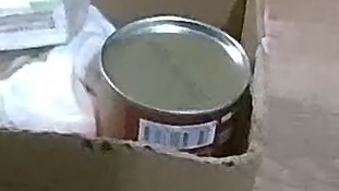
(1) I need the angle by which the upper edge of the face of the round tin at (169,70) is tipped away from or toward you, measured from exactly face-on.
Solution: 47 deg away.
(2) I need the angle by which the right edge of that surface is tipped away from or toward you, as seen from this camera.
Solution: 6 deg away.
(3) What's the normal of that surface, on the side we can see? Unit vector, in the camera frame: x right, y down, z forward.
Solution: x=0.07, y=-0.70, z=-0.71
